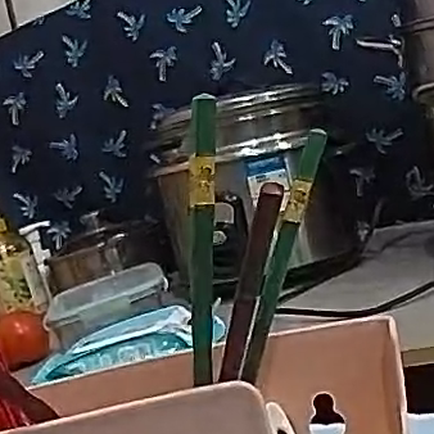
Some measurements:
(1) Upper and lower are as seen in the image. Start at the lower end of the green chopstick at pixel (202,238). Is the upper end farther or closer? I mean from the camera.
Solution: closer
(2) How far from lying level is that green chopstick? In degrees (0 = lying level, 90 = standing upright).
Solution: 76°
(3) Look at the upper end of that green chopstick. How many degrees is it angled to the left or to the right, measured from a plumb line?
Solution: right by 13°
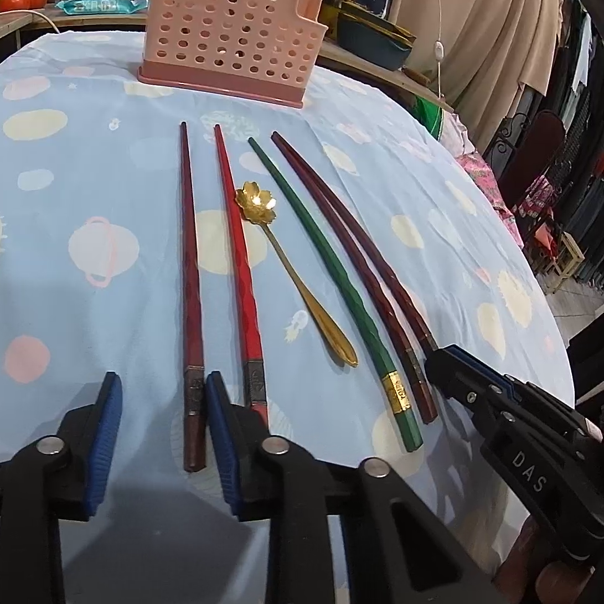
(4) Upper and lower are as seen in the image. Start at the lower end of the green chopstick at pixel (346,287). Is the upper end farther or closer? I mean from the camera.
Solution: farther
